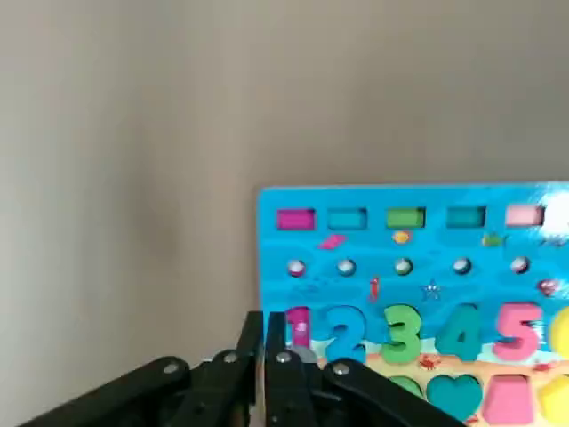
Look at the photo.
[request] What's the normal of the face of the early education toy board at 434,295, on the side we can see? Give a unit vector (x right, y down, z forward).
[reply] [-0.02, 0.10, -0.99]
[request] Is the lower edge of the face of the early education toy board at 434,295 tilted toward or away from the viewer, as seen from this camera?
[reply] away
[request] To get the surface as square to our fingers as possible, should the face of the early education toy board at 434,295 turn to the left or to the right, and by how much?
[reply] 0°
